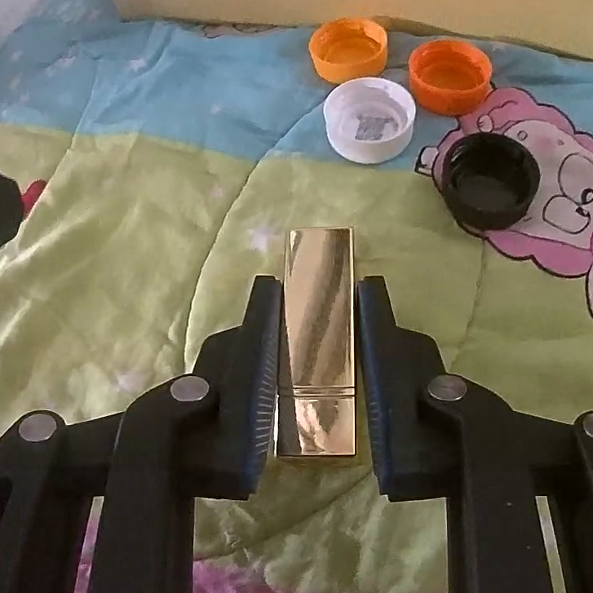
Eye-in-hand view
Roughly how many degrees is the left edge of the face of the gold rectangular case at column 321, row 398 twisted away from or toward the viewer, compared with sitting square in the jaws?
3 degrees away.
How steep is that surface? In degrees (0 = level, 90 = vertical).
8 degrees.
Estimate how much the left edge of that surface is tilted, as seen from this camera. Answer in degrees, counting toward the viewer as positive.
-3
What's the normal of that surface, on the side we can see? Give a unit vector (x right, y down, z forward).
x=-0.10, y=-0.30, z=-0.95
